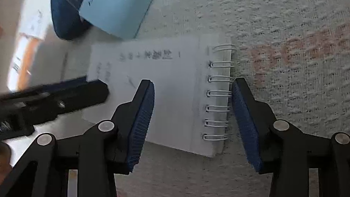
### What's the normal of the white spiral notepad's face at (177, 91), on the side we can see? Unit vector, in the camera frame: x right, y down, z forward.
[-0.56, -0.05, -0.83]

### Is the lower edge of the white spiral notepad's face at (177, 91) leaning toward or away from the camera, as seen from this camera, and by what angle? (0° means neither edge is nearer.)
5 degrees toward

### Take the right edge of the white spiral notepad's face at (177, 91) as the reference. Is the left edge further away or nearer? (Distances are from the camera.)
further away

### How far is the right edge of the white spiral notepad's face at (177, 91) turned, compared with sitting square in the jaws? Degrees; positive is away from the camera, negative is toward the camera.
-30

